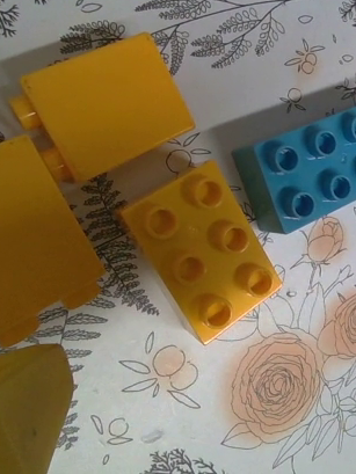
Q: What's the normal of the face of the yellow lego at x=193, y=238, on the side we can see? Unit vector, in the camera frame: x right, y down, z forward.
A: x=0.28, y=0.10, z=-0.96
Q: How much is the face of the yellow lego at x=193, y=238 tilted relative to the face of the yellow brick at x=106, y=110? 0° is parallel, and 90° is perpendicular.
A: 2°
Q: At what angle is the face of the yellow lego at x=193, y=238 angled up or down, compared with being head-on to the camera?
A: Down by 6°
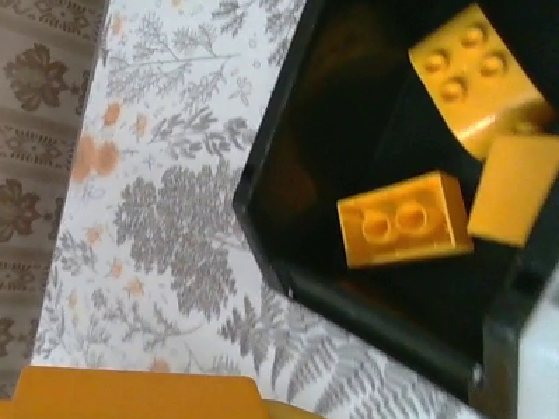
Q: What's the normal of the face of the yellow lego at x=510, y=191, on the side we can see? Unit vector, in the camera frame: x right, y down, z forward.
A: x=-0.68, y=-0.17, z=-0.71
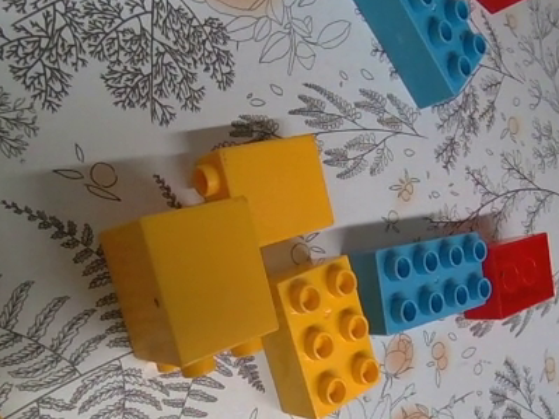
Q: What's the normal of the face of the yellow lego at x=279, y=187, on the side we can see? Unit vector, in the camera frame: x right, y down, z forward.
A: x=0.58, y=-0.15, z=-0.80
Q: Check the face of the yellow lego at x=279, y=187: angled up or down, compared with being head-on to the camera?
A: Up
